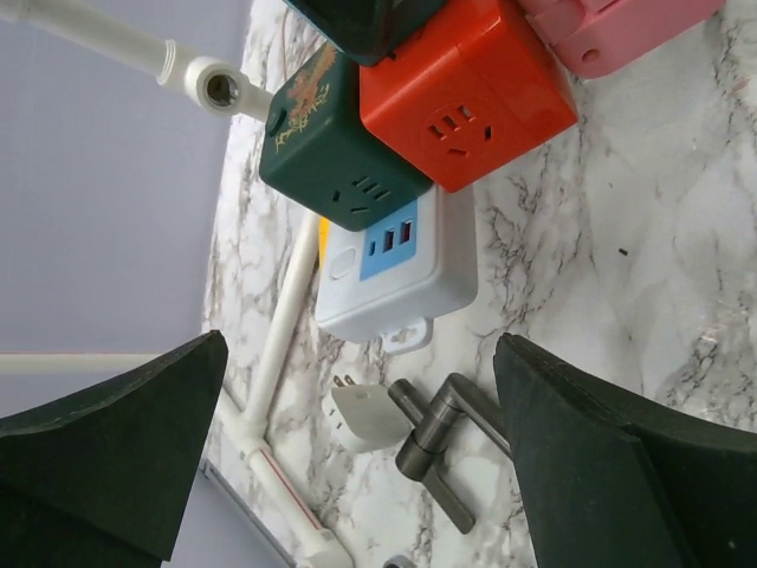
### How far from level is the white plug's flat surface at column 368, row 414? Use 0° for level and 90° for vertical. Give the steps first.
Normal (right, down, forward): [0.48, -0.78, -0.41]
Up: [-0.73, -0.07, -0.68]
Result: 89°

